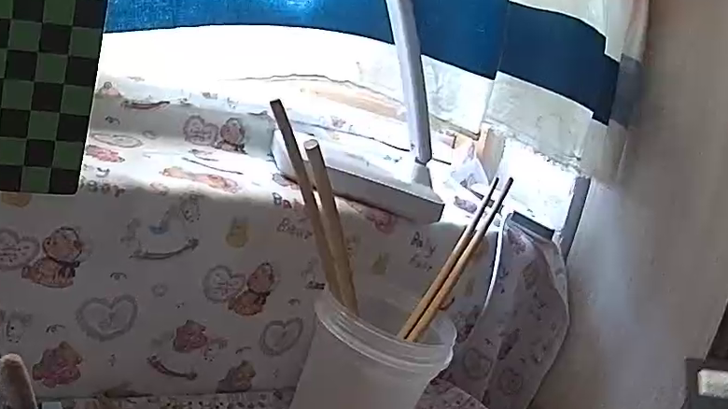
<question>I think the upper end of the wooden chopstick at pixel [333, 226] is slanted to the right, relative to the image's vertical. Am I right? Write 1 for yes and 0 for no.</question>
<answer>0</answer>
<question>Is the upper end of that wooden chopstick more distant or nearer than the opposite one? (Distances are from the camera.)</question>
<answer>nearer</answer>
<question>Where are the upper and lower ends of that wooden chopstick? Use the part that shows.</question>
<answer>[310, 138] and [352, 316]</answer>
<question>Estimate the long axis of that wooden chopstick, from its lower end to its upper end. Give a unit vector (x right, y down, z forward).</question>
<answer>[-0.16, -0.78, -0.61]</answer>
